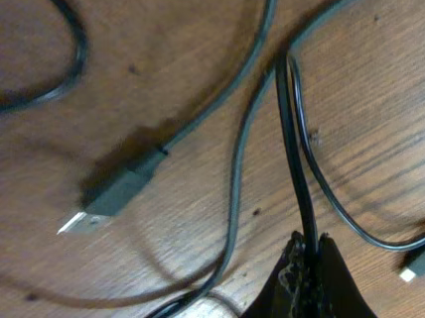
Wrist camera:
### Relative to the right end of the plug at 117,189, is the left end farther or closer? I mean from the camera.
farther

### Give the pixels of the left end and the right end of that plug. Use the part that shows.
64,238 and 162,148

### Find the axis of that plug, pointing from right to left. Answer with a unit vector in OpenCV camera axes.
x=-0.68, y=0.63, z=0.38

